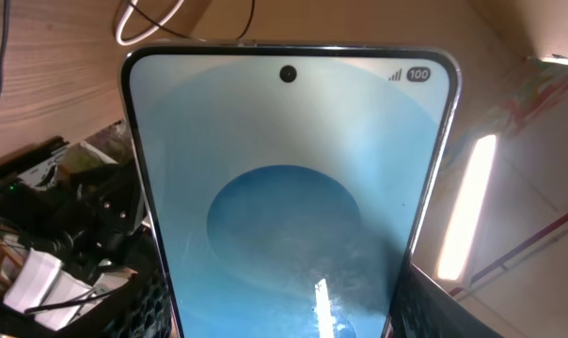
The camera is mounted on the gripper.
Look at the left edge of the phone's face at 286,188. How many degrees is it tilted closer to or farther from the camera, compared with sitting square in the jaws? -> farther by 2 deg
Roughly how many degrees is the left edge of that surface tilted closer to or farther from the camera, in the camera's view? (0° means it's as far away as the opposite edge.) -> farther by 1 deg
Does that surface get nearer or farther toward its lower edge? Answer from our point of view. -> farther
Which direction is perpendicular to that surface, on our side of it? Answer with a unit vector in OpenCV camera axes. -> [-0.02, 0.44, -0.90]
